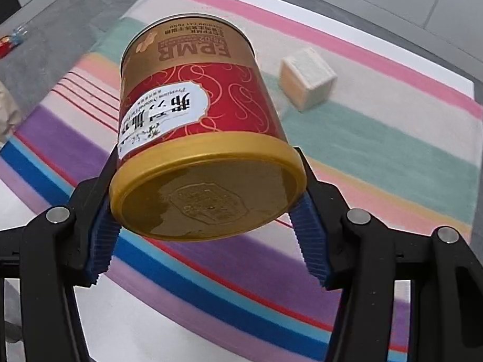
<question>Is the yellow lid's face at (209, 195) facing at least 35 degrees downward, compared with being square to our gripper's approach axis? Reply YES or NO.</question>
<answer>NO</answer>
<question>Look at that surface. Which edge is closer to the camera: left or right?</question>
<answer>the left edge</answer>
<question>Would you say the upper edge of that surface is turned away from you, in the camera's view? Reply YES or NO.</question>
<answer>NO</answer>
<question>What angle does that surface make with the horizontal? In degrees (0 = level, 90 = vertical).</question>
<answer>79 degrees</answer>
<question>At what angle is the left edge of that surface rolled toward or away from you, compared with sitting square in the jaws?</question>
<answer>8 degrees toward me</answer>
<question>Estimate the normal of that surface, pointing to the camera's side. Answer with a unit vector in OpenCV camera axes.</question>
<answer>x=0.22, y=0.84, z=-0.49</answer>
